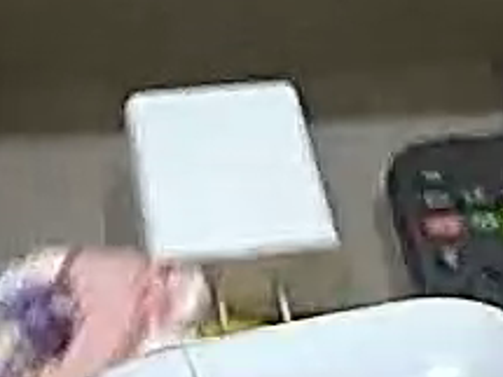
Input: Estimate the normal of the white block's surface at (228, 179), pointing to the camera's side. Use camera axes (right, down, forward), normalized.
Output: x=0.07, y=-0.70, z=-0.71
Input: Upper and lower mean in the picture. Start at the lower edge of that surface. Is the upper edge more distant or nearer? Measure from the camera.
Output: more distant
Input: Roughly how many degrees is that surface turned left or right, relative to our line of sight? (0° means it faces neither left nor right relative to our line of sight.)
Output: 5° right
